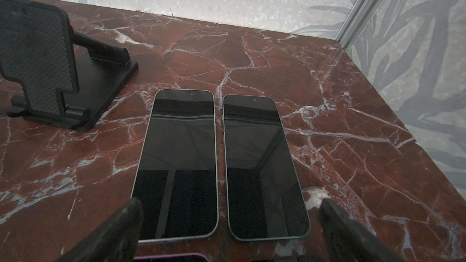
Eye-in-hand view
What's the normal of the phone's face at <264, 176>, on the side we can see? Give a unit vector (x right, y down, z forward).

x=0.18, y=-0.55, z=-0.82

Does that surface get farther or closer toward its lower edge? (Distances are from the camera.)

Closer

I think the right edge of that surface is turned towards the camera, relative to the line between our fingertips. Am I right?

No

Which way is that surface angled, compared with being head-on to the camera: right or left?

Right

